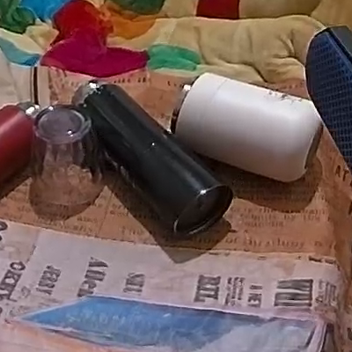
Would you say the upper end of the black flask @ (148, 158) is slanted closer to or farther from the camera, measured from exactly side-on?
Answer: farther
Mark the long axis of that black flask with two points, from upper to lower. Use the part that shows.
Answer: (86, 87) and (212, 227)
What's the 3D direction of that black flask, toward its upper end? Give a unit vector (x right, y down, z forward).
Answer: (-0.57, -0.64, 0.52)
